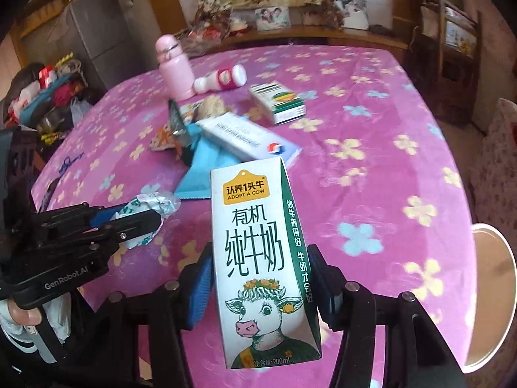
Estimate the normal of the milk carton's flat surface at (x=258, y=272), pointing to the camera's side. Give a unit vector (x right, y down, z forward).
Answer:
(-0.12, -0.49, -0.87)
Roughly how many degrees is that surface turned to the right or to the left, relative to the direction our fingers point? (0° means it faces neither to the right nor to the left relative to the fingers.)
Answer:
10 degrees left
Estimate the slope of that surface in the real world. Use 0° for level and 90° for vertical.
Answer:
8 degrees
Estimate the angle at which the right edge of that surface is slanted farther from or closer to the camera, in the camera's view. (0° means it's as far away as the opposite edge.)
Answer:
7 degrees closer
